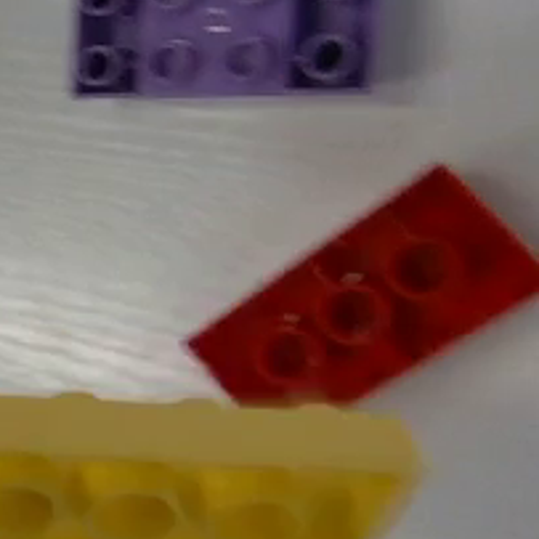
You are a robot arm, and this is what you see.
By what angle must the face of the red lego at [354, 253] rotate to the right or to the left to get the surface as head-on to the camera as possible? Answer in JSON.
{"turn": "right", "degrees": 7}

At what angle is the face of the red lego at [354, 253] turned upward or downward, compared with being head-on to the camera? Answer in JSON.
{"direction": "down", "degrees": 5}

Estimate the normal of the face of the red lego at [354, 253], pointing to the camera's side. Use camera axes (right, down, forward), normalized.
(-0.18, 0.11, -0.98)

